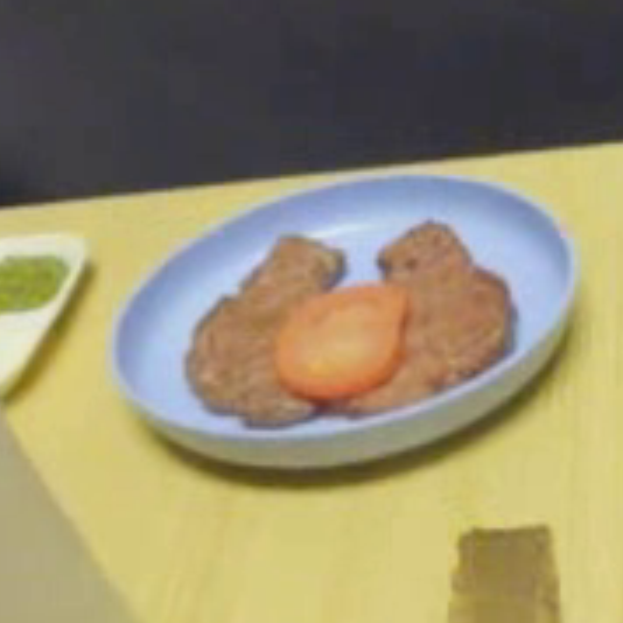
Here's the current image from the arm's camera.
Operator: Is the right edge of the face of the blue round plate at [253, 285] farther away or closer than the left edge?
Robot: closer
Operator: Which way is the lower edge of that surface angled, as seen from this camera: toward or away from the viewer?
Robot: toward
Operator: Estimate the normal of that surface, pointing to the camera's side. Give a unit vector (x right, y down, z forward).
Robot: x=-0.25, y=-0.78, z=-0.58
